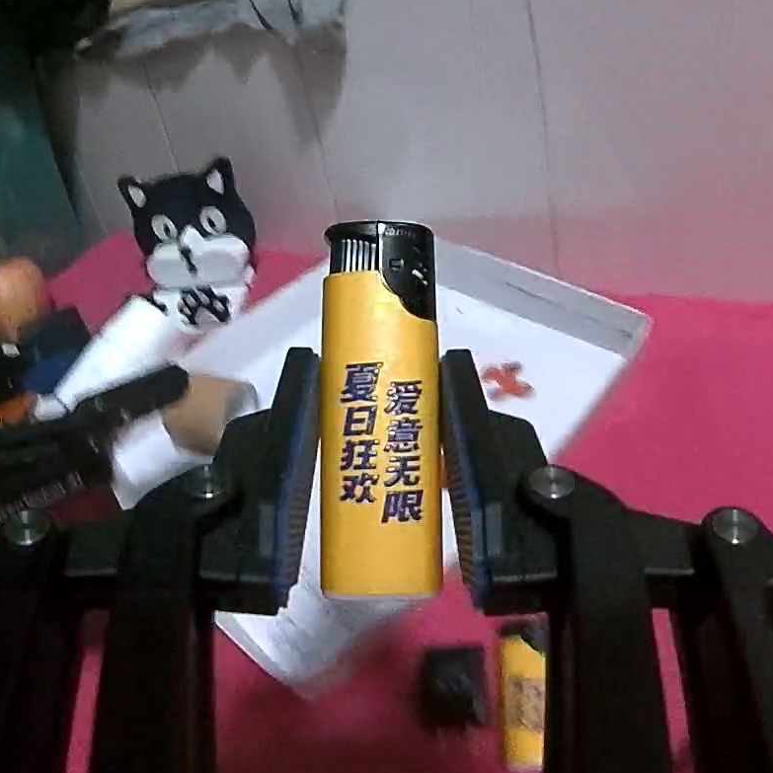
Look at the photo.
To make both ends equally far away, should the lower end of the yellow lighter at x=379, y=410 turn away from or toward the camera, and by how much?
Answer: Turn it away from the camera by 4°
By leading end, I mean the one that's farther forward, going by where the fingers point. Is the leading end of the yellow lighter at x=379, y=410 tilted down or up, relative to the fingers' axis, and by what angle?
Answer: Up by 52°
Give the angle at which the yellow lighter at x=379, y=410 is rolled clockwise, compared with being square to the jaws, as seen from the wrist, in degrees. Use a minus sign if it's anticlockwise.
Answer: -1
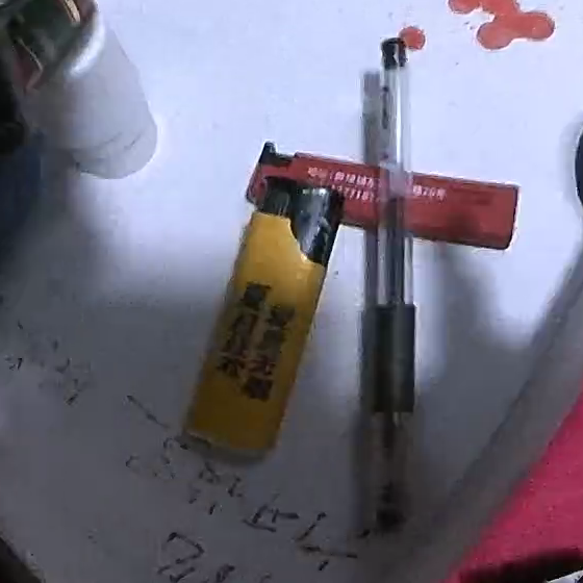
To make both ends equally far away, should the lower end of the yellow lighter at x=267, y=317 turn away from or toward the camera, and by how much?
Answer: Turn it away from the camera by 1°
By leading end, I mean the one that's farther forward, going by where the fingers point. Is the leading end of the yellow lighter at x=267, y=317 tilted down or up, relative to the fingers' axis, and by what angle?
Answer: Up by 39°
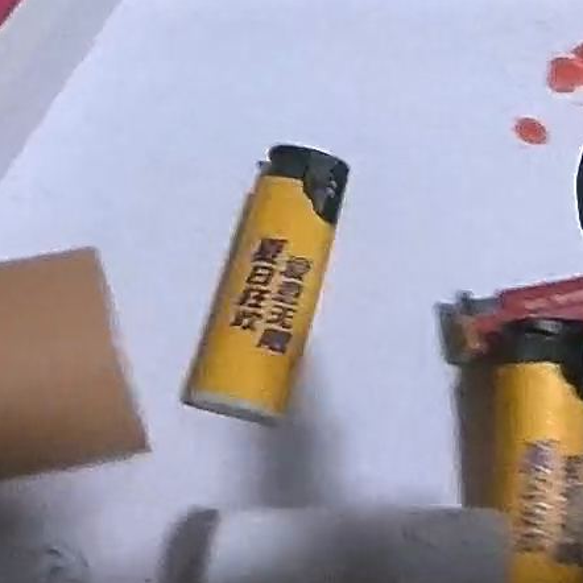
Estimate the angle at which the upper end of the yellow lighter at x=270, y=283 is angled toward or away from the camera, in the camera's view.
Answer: Away from the camera by 25°
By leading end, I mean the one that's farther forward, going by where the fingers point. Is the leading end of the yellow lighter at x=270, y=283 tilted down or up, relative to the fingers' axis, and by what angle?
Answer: Up by 24°
